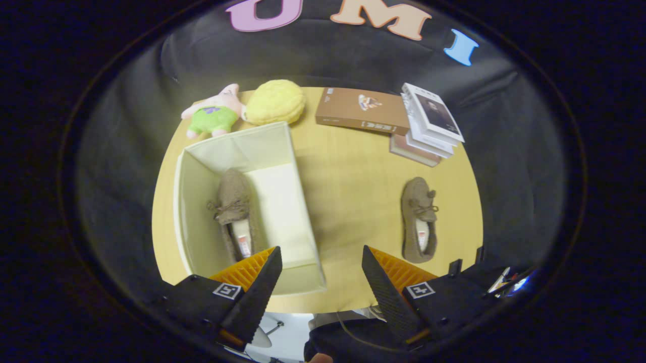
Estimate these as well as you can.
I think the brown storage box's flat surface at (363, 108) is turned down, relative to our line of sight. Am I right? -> No.
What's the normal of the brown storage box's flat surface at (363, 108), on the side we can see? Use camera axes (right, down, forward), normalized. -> (-0.06, -0.35, -0.93)
